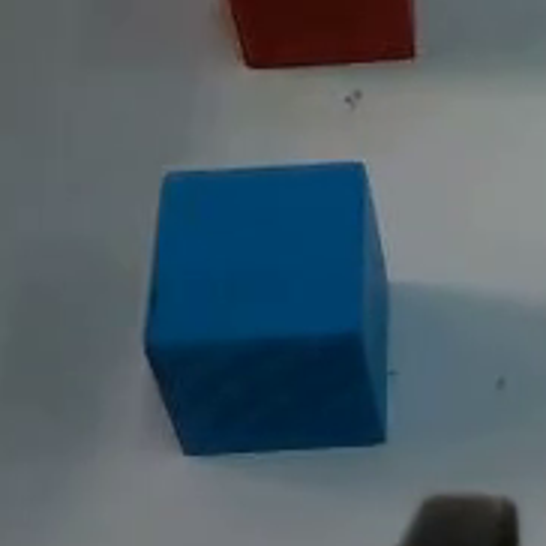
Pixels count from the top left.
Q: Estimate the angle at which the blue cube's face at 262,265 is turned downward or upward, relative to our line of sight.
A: Up by 37°
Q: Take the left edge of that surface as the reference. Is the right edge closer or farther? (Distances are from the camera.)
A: Closer
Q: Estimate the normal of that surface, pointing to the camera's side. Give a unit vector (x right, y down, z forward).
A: x=-0.16, y=-0.59, z=-0.79
